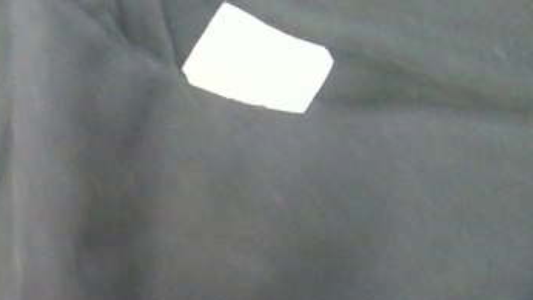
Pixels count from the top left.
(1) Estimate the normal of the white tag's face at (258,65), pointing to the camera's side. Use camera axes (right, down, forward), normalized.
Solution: [-0.01, -0.27, -0.96]
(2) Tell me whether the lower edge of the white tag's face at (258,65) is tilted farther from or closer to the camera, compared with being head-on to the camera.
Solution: closer to the camera
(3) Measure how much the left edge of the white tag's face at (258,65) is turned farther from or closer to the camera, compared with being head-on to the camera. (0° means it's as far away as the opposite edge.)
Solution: farther from the camera by 2 deg
